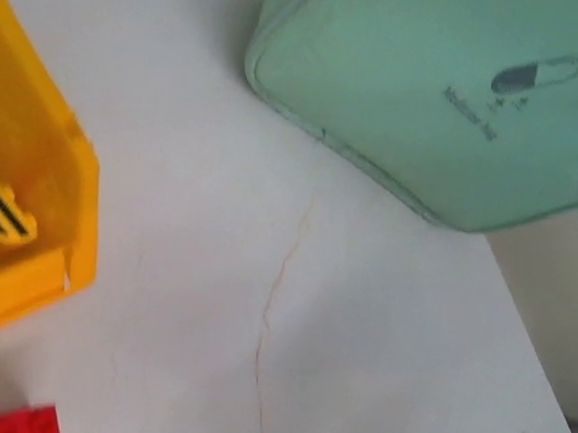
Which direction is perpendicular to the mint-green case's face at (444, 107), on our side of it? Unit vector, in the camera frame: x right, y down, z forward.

(-0.13, 0.82, -0.56)

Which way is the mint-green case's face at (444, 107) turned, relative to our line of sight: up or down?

down

